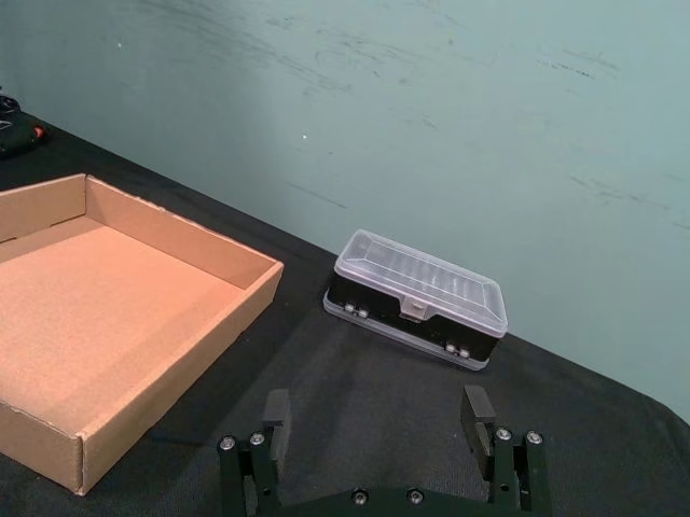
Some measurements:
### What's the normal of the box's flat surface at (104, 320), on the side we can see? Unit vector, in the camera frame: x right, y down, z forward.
[0.31, -0.83, -0.45]

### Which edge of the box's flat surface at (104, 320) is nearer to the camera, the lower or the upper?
The lower edge

